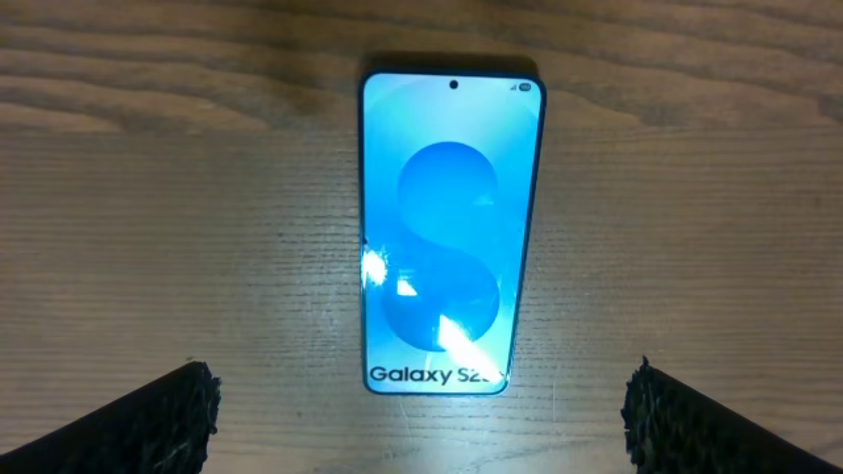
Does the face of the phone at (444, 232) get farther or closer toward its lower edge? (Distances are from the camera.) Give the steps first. Normal (right, down, forward): (0.03, 0.35, -0.94)
Result: farther
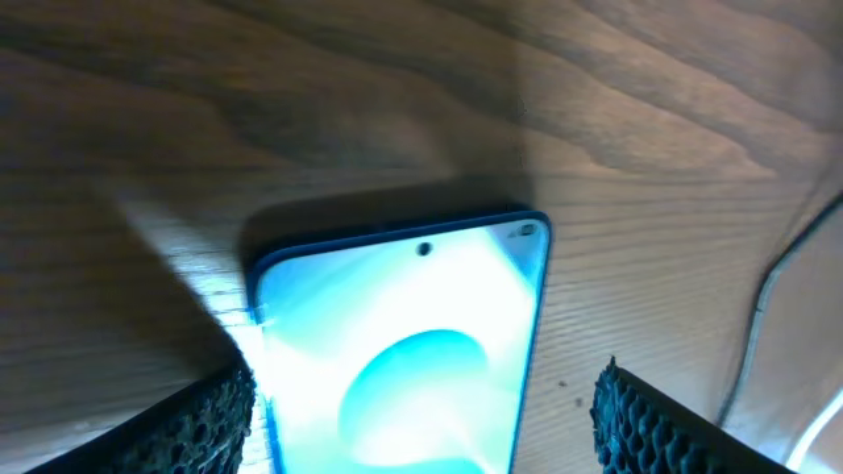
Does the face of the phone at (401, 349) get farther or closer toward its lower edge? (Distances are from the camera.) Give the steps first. Normal (right, down, forward): (0.43, 0.38, -0.82)
Result: farther
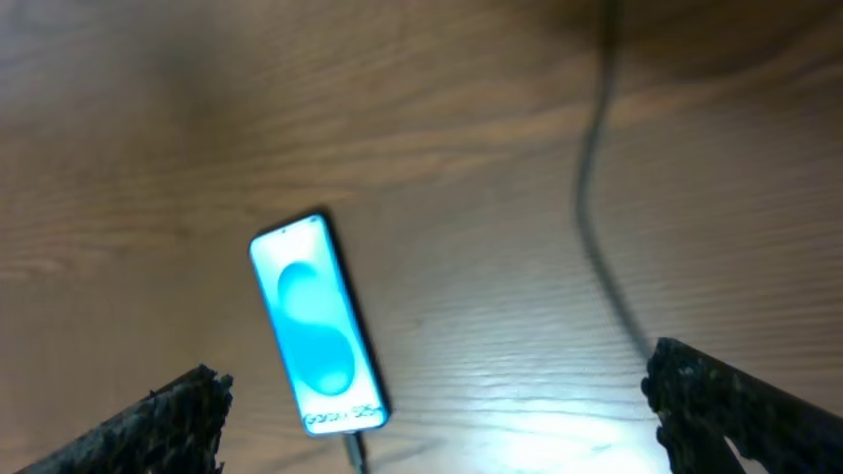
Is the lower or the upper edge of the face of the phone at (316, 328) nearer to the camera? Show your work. Normal (right, down, forward): (-0.36, 0.11, -0.93)
Result: upper
